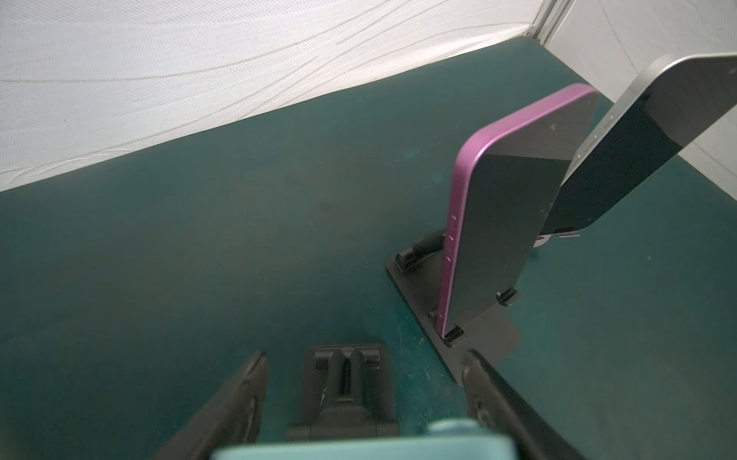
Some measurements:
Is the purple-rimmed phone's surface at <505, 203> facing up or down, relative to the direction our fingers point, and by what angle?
Down by 14°.

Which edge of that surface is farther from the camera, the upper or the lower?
Lower.

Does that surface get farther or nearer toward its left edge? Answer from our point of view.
Nearer.

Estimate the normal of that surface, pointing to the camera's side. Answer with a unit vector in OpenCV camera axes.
(0.48, 0.60, -0.64)

